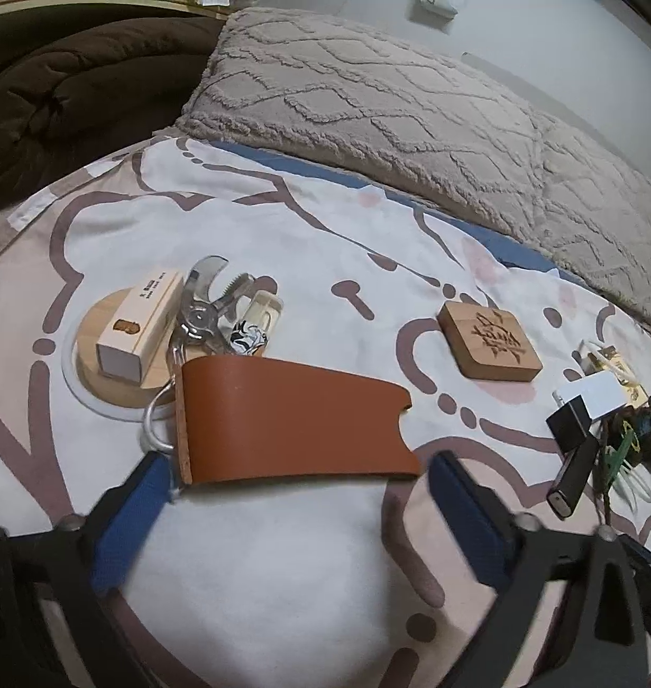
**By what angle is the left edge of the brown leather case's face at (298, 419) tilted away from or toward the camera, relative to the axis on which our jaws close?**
toward by 25 deg

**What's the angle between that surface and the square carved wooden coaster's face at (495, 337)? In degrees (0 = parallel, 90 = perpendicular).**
23 deg

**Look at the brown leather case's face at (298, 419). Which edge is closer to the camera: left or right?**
left

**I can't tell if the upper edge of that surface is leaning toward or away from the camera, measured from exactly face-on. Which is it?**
away

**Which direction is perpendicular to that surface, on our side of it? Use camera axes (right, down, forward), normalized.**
(0.51, -0.45, -0.73)

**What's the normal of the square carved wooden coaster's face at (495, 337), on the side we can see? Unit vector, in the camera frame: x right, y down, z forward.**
(0.19, -0.68, -0.71)

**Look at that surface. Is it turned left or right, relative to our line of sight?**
right

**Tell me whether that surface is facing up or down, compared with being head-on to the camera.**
up

